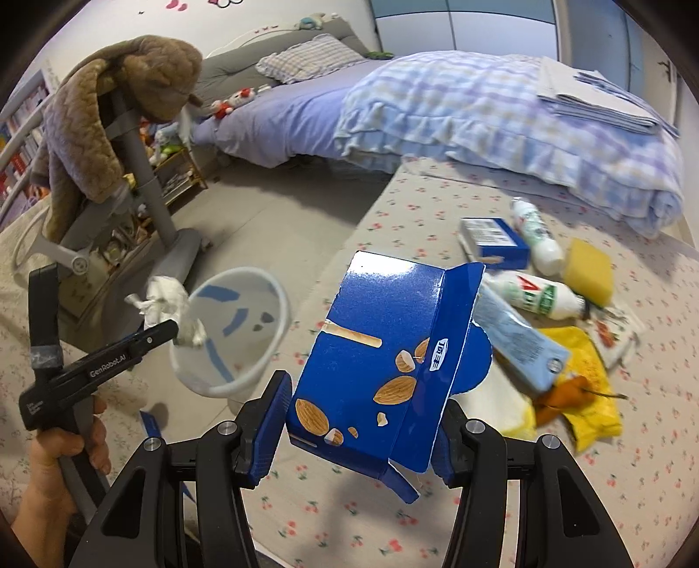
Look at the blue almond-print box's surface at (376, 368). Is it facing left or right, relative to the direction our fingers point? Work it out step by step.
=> Normal (right, down, forward): x=-0.26, y=-0.50, z=-0.82
Fingers: x=0.01, y=-0.17, z=0.99
Result: Left
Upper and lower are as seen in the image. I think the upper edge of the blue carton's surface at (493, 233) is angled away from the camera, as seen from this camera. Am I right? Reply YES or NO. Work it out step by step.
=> Normal (right, down, forward): x=-0.14, y=-0.84, z=-0.52
Result: YES
